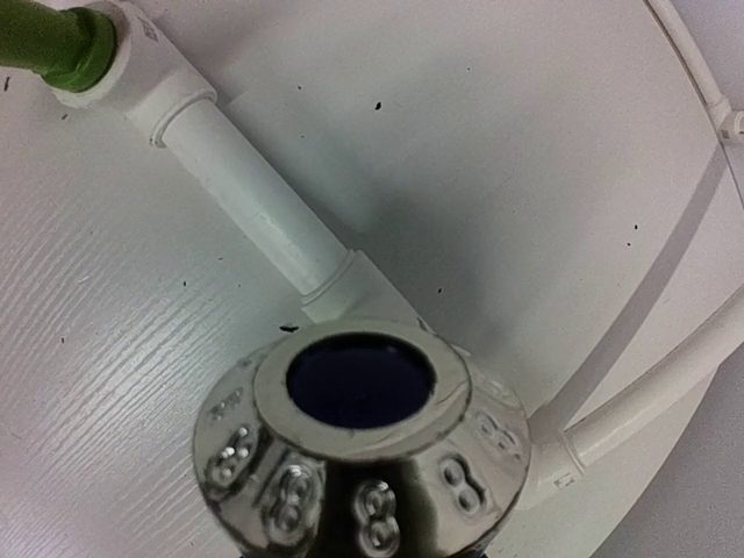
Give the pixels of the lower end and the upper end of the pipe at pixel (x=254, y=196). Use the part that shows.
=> (x=328, y=279) and (x=180, y=112)
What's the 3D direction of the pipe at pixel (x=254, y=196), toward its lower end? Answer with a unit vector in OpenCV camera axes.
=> (0.65, 0.73, 0.19)
